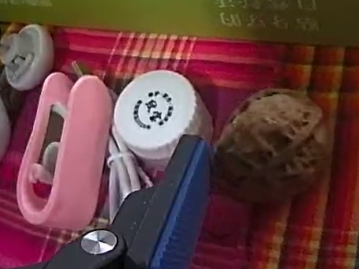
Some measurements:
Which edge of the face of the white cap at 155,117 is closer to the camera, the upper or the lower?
lower
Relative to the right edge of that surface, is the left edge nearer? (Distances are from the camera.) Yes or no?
no
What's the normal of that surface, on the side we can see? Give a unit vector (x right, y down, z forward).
(-0.33, -0.41, -0.85)
